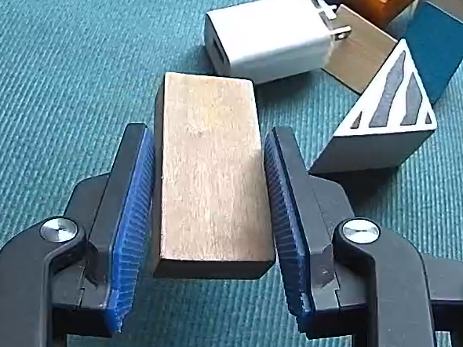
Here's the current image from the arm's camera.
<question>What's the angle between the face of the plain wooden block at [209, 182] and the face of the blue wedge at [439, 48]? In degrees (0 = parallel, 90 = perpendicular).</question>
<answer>54 degrees</answer>
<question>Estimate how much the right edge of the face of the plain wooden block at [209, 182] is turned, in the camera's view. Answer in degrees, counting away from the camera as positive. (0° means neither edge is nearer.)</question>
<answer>15</answer>
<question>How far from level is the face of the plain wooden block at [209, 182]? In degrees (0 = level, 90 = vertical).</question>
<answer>11 degrees</answer>
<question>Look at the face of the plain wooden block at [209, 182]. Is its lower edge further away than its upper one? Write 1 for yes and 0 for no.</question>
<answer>0</answer>
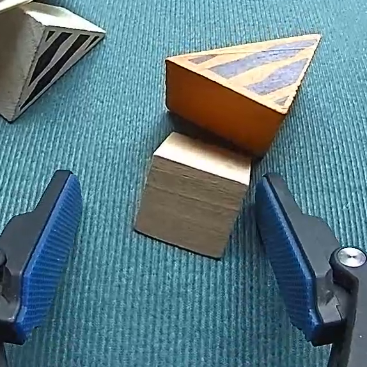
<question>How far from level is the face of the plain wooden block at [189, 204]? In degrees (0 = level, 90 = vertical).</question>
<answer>44 degrees</answer>
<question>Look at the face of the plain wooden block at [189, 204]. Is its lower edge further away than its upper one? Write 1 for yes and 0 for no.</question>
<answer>1</answer>
